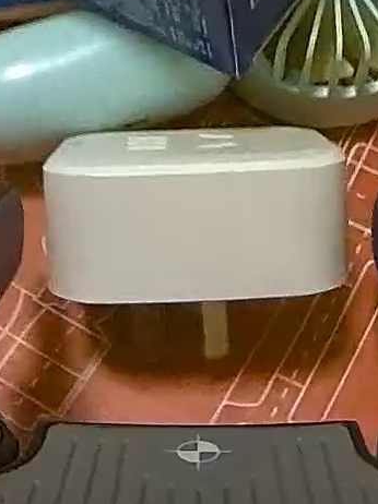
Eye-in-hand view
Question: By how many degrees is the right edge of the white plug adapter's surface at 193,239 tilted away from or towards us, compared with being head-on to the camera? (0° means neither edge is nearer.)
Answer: 2° away

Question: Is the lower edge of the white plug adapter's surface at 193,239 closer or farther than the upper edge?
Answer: farther

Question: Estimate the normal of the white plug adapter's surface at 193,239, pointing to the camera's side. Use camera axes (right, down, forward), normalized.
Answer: [0.03, 0.25, -0.97]

